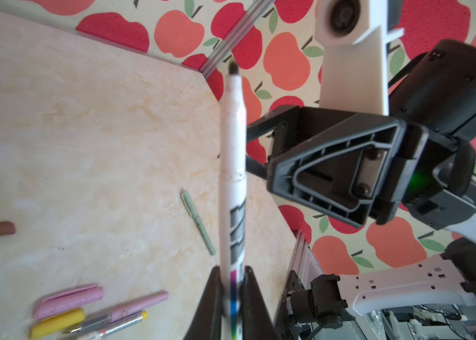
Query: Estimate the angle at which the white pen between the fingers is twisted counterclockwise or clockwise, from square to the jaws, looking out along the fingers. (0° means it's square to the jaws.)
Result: 0°.
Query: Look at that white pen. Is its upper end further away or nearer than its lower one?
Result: Nearer.
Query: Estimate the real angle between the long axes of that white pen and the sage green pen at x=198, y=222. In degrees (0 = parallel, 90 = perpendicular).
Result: 36°.
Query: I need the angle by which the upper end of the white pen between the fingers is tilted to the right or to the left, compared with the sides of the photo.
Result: 0°.
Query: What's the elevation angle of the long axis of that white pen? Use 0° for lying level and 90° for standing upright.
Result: 37°.
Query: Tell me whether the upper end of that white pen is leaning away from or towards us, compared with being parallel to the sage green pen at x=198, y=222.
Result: Towards.
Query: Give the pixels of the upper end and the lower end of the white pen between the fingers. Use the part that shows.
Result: x=233, y=62 and x=231, y=339
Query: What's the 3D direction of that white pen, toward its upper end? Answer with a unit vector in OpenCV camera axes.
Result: (0.01, -0.95, -0.32)
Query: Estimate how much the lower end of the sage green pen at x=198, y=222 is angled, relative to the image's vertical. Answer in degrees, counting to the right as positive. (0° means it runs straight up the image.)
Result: 27
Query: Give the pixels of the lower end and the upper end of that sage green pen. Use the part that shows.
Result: x=214, y=254 and x=182, y=191
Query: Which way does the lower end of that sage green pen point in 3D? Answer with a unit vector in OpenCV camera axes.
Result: (0.49, 0.87, -0.03)
